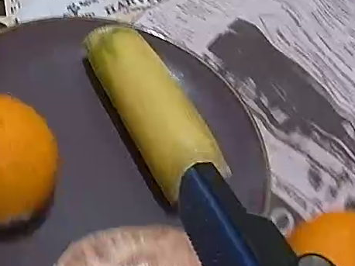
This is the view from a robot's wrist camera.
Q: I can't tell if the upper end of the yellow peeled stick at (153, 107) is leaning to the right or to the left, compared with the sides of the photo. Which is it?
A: left
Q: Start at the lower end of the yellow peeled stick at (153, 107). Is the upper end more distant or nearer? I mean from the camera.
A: more distant
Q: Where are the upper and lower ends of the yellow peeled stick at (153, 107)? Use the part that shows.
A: (99, 26) and (205, 189)
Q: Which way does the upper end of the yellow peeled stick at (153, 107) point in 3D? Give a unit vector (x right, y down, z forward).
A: x=-0.51, y=-0.76, z=0.40
